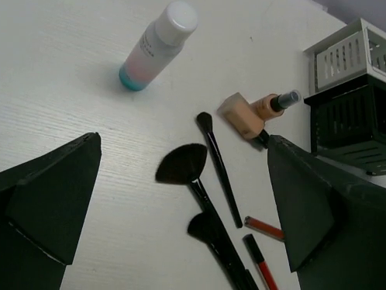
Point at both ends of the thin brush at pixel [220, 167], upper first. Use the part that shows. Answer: [201, 112] and [240, 227]
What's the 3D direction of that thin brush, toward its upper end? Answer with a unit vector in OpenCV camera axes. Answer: (-0.32, -0.95, 0.02)
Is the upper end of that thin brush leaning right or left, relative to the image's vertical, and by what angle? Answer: 19 degrees left.
